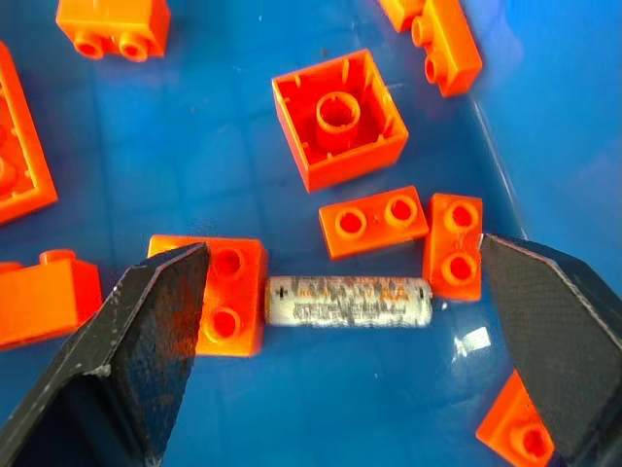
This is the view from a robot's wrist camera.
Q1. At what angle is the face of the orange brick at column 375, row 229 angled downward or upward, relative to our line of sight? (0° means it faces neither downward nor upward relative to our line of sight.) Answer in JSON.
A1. {"direction": "up", "degrees": 8}

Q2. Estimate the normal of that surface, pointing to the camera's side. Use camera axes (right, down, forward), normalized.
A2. [0.03, -0.13, -0.99]

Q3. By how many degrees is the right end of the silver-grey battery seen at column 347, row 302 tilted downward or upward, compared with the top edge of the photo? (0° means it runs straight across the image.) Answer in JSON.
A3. {"direction": "up", "degrees": 1}

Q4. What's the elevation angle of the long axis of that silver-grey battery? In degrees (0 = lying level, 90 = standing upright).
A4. 0°

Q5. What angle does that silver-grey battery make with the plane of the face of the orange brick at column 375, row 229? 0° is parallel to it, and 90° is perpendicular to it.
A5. 1°

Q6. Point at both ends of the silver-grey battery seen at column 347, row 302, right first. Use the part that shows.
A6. column 432, row 300 and column 264, row 304

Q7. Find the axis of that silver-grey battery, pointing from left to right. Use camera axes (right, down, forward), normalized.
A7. [1.00, -0.02, 0.01]

